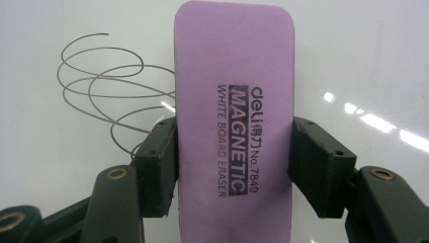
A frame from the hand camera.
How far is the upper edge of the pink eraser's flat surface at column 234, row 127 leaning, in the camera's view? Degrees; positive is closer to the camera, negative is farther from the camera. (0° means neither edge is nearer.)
4

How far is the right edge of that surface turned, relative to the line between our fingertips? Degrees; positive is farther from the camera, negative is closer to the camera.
5

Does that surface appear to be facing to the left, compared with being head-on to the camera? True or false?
false

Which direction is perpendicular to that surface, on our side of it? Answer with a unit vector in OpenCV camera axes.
x=0.10, y=0.04, z=-0.99

